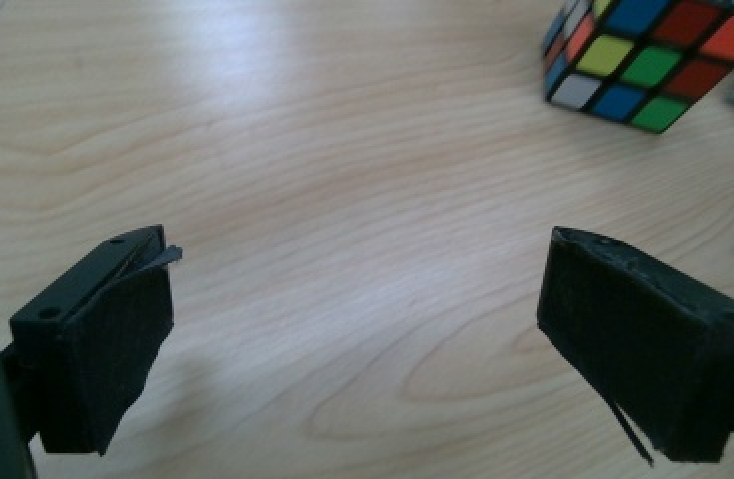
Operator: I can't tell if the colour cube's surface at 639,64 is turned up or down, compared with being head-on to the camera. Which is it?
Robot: down
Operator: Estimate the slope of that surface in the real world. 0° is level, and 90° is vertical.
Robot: 90 deg
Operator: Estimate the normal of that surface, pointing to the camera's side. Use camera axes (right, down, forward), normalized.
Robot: [-0.25, 0.77, -0.59]
